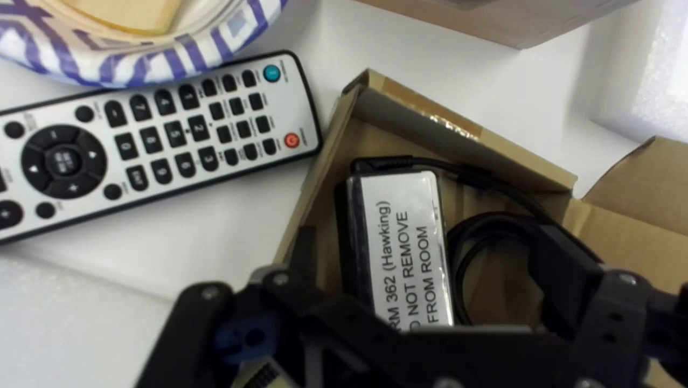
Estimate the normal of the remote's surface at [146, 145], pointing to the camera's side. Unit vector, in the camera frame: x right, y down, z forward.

(0.28, 0.04, -0.96)

